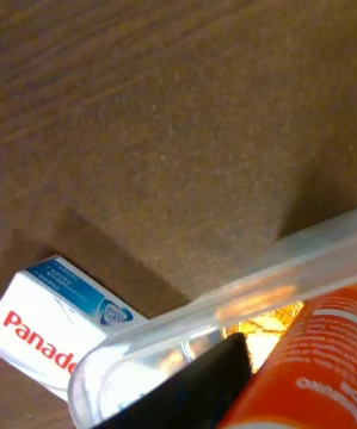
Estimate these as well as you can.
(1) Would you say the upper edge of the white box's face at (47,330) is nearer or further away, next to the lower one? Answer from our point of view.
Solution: nearer
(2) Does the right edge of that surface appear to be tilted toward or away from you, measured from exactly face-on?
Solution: toward me
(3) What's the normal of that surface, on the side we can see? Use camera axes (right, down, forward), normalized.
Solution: (-0.52, 0.22, -0.82)
